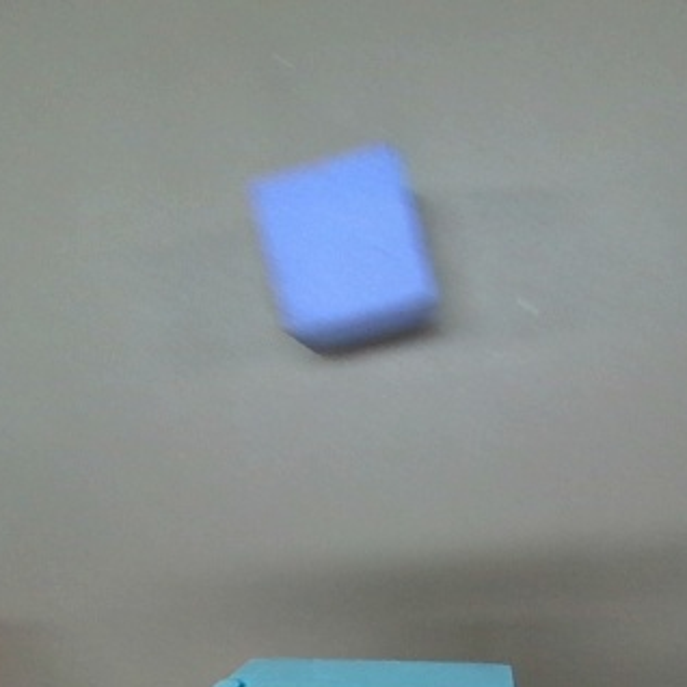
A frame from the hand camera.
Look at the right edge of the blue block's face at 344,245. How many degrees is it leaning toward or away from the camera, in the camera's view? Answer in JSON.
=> {"direction": "toward", "degrees": 10}
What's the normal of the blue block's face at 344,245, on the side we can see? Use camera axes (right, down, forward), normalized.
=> (-0.18, -0.04, -0.98)
